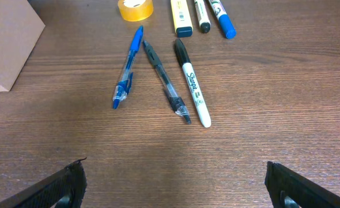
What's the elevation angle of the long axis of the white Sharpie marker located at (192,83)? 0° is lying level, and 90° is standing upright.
1°
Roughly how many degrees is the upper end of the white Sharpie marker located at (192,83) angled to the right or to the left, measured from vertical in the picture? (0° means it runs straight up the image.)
left by 20°
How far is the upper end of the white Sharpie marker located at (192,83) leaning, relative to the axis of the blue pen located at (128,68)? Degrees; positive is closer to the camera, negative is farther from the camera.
2
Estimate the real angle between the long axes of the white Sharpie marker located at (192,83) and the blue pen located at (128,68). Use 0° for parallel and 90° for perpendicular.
19°
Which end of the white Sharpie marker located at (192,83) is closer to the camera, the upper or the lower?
lower
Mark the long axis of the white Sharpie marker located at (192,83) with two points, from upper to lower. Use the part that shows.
(176,39) and (208,127)
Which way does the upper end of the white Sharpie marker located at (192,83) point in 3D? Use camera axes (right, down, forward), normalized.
x=-0.23, y=-0.84, z=0.50
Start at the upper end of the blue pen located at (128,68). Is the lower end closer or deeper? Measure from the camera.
closer
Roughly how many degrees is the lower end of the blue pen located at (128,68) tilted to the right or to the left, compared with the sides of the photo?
left by 16°
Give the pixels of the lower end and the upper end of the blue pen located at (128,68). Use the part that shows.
(116,109) and (140,25)
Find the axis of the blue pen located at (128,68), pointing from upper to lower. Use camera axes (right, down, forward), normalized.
x=-0.11, y=0.87, z=-0.49
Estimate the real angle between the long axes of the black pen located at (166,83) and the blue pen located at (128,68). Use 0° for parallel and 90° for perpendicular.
29°
